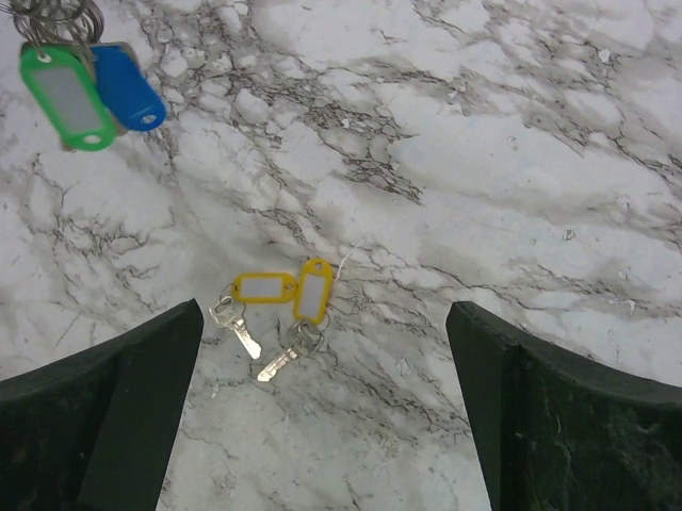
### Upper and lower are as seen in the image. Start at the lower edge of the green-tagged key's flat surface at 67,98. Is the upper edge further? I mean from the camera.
No.

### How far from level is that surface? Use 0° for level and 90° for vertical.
77°.

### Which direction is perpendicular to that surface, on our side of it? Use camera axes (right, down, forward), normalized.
[0.38, 0.76, -0.53]

